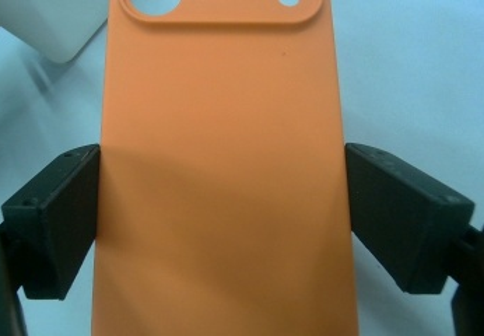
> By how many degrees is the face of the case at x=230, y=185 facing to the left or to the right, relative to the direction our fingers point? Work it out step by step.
Normal (right, down, forward): (0.17, -0.12, -0.98)
Fingers: (-0.14, -0.31, 0.94)
Result: right by 1 degree
